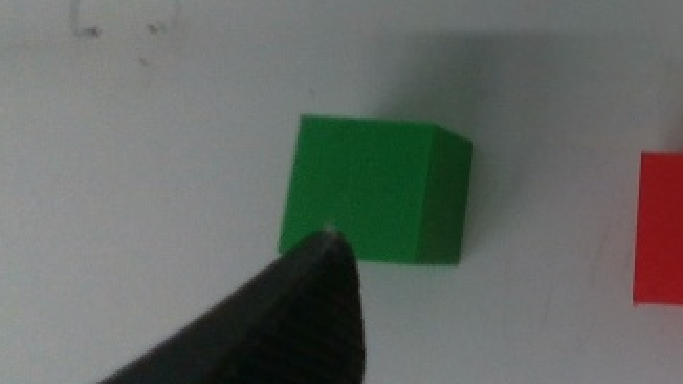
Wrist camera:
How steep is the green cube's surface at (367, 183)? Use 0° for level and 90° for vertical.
1 deg
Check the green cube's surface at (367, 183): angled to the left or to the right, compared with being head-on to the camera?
left
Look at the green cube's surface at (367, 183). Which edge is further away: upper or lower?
upper
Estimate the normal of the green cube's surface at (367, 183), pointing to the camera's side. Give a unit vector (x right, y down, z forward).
x=-0.38, y=-0.13, z=-0.92
